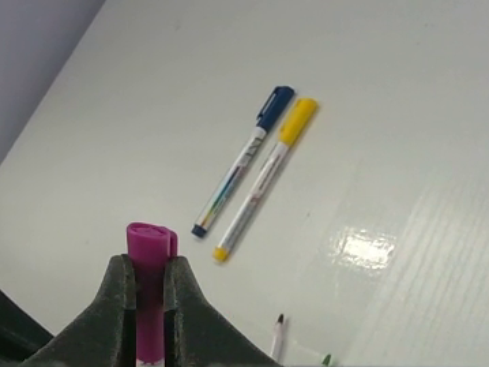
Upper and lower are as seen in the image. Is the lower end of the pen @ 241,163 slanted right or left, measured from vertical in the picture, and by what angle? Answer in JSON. {"direction": "left", "degrees": 31}
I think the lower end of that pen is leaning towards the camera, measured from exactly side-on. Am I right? Yes.
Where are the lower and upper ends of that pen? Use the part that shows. 196,236 and 287,86
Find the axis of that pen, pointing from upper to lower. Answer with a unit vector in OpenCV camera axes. x=-0.50, y=0.84, z=-0.23
